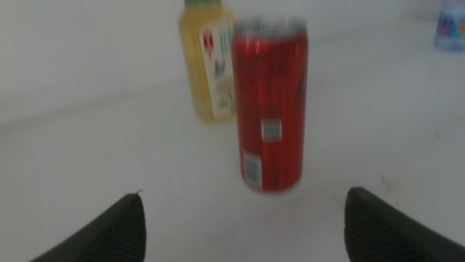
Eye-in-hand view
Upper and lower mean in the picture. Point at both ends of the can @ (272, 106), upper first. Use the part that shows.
(273, 17) and (270, 191)

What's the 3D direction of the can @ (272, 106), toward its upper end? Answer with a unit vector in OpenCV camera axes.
[-0.05, -0.83, -0.55]

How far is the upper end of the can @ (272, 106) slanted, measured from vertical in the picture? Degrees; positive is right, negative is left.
1

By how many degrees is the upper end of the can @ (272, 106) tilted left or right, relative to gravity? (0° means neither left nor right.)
3° right

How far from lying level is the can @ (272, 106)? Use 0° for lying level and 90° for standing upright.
86°

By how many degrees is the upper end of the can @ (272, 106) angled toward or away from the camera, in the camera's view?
31° toward the camera

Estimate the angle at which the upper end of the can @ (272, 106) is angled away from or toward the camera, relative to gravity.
2° toward the camera

